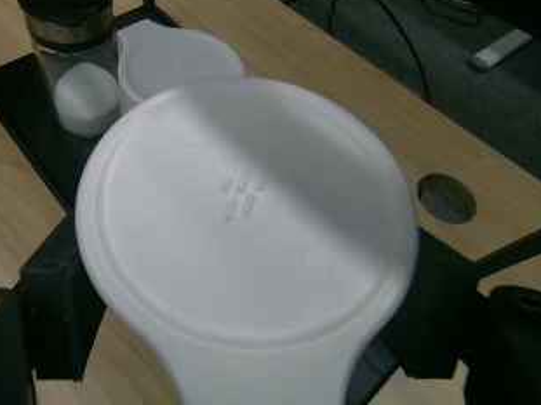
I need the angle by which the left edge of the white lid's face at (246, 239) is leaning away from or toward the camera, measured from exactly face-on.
8° toward
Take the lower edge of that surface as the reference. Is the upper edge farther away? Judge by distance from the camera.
yes
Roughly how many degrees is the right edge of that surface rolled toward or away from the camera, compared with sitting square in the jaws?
1° toward
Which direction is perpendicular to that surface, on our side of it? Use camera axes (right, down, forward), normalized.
(0.18, -0.39, -0.90)
